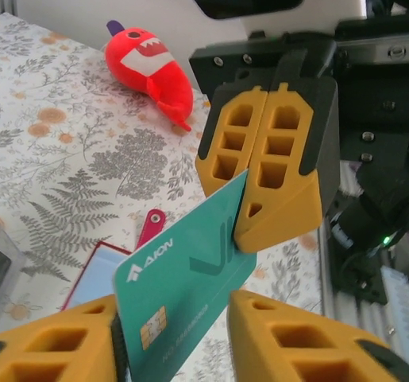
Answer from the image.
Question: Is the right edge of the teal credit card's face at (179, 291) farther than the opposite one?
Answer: Yes

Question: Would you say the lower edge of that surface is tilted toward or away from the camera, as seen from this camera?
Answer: Away from the camera

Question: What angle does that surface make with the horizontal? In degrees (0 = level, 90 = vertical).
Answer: 60°

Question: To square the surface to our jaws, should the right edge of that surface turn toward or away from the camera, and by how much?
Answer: Turn it 55° toward the camera

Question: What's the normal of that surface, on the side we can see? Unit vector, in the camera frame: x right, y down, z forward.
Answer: (0.86, 0.14, -0.49)

